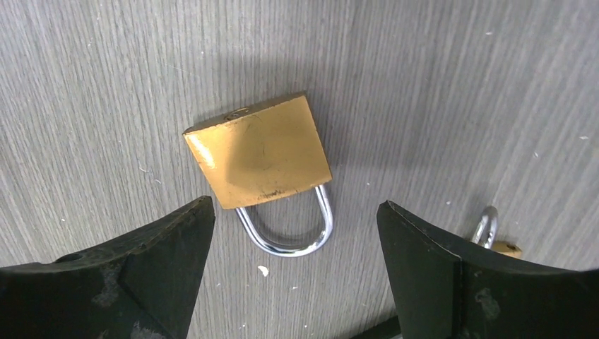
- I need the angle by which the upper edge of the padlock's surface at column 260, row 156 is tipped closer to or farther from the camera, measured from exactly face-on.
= 26 degrees closer
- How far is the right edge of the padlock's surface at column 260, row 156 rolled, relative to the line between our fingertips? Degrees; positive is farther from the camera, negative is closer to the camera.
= -1
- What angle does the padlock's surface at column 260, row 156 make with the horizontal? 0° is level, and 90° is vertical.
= 1 degree
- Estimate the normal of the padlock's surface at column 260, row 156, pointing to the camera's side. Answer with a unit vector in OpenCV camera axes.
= (-0.02, 0.48, -0.88)
